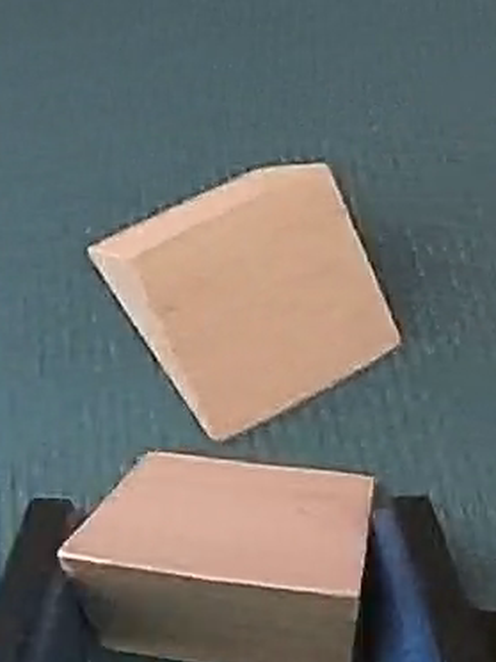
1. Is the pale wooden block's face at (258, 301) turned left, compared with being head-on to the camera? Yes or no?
No
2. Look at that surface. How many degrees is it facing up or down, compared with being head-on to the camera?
6° down
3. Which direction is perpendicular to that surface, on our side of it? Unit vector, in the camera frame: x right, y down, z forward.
(0.30, 0.13, -0.94)
